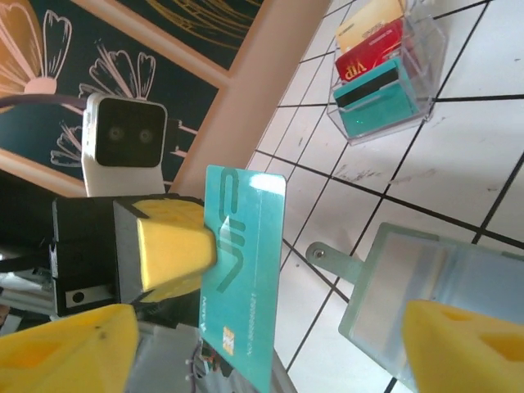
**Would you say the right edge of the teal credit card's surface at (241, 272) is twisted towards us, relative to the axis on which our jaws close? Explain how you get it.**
Normal (right, down, forward): (-0.75, 0.02, -0.66)
Line between the fingertips: (1.00, -0.02, -0.01)
Result: Yes

